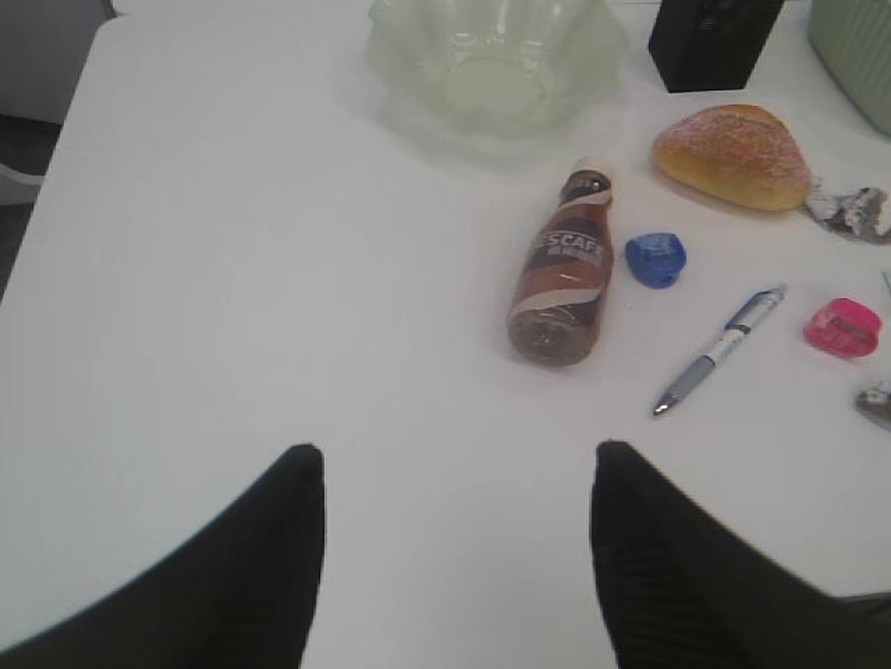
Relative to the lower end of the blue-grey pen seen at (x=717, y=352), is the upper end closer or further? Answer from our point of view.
Further.

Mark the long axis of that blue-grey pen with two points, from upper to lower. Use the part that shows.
(x=782, y=283) and (x=655, y=416)

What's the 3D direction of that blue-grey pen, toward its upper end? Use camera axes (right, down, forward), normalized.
[0.72, -0.58, 0.39]

